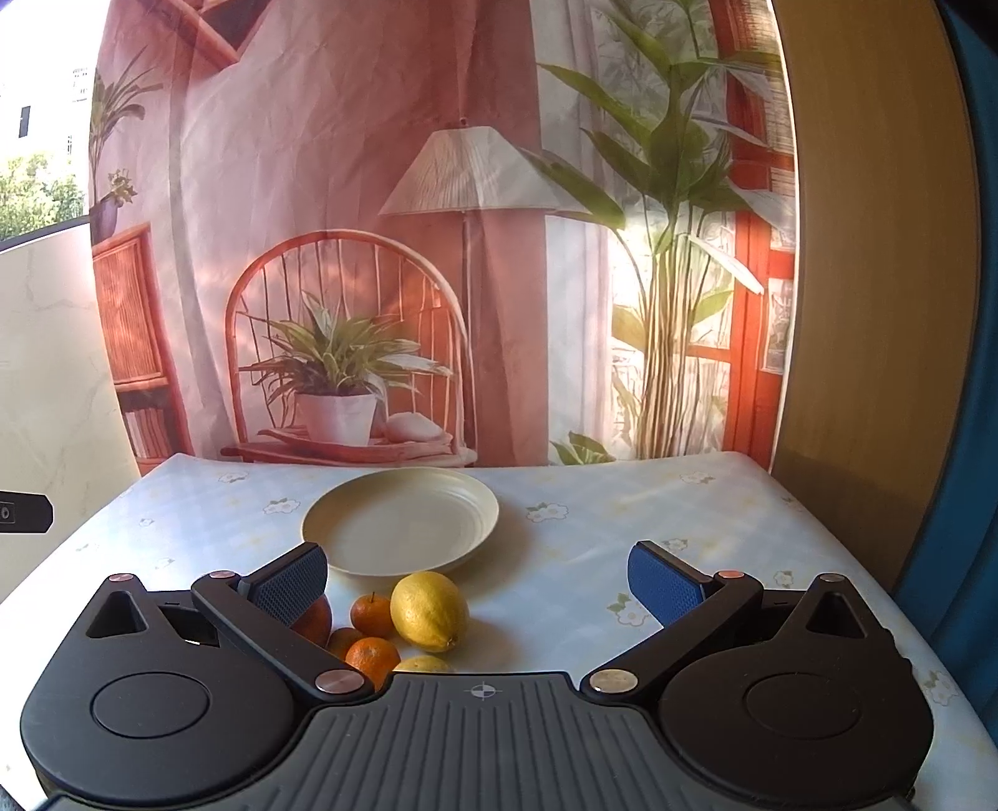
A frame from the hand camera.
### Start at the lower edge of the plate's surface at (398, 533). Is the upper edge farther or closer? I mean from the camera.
Farther.

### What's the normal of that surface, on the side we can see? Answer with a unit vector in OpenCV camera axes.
(-0.04, -0.94, -0.35)

